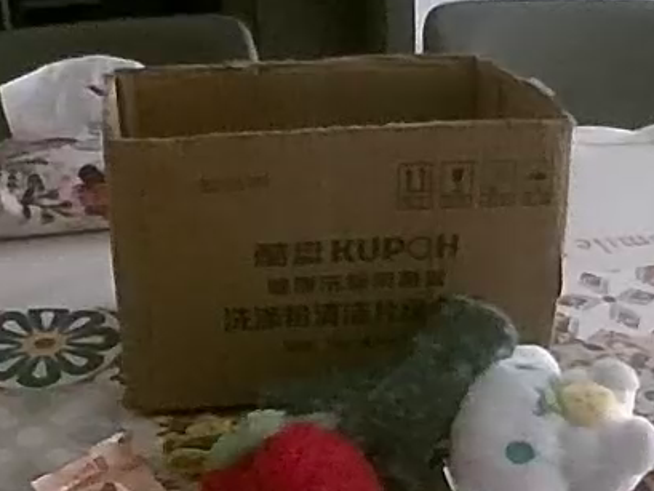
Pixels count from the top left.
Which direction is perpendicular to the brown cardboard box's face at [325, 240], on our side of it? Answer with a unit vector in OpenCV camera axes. [0.16, 0.41, -0.90]
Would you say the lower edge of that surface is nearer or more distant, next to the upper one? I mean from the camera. More distant.
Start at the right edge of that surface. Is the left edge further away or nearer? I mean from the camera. Nearer.
